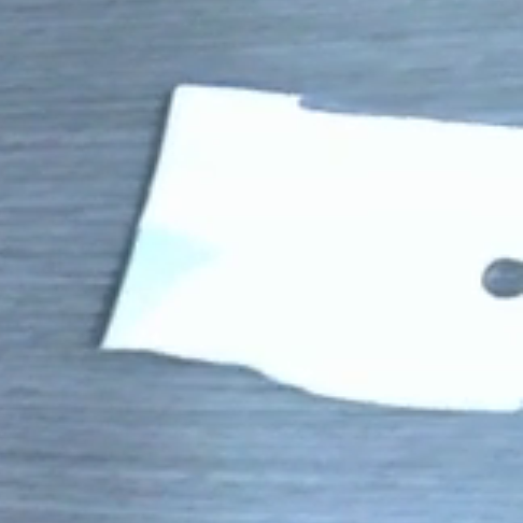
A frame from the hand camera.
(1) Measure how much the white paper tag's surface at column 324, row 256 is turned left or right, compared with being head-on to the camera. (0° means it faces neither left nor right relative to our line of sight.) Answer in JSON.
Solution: {"direction": "right", "degrees": 16}
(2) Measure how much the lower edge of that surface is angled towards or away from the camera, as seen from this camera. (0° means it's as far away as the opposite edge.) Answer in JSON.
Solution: {"direction": "towards", "degrees": 17}
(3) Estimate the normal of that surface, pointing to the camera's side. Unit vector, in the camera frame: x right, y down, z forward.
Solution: (0.22, -0.29, -0.93)
